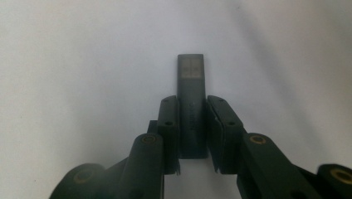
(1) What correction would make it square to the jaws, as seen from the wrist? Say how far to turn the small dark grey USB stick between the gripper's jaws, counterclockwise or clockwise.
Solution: Turn it CW by 1°
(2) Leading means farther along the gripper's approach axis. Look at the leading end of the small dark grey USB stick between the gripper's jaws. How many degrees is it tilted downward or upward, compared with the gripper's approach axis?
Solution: Up by 67°
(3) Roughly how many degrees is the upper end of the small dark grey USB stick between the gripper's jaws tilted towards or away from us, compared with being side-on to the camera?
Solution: Away by 3°
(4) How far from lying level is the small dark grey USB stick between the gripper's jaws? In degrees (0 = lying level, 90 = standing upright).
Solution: 0°
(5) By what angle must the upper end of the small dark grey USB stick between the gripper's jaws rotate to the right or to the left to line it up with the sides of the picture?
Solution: Turn it right by 1°
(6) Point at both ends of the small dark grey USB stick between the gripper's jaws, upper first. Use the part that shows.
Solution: <190, 54> and <193, 158>
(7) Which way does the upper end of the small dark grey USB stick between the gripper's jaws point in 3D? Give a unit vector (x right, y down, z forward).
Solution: x=-0.02, y=-1.00, z=0.09
